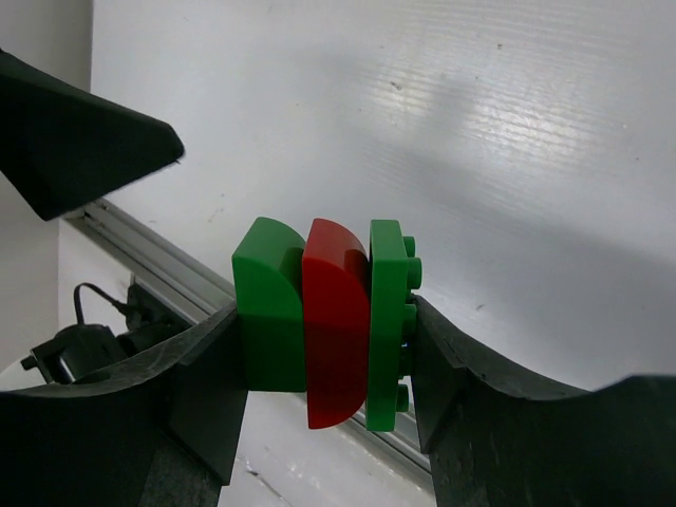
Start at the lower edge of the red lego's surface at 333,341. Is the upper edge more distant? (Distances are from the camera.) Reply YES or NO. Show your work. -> Normal (right, down, forward): [-0.06, 0.41, -0.91]
Result: NO
